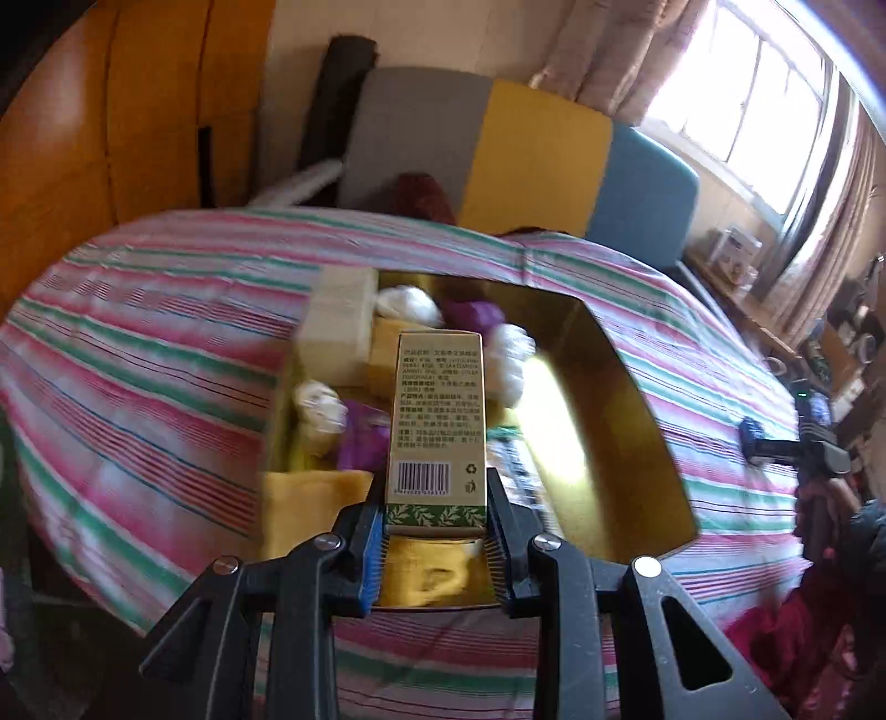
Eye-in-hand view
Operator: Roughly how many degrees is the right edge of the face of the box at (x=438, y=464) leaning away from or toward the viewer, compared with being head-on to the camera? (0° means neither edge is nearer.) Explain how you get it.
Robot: Normal (right, down, forward): (0.05, -0.59, -0.81)
Result: 2° away from the viewer
